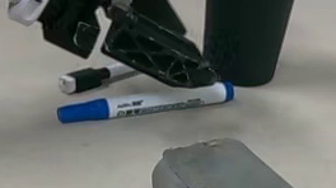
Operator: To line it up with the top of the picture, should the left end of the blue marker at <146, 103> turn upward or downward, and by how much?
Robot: Turn it 7 degrees up
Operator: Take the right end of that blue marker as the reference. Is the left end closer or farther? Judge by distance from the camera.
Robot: Closer
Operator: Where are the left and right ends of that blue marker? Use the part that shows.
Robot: <57, 115> and <234, 92>
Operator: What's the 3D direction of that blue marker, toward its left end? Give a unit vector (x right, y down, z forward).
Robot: (-0.87, 0.11, -0.48)
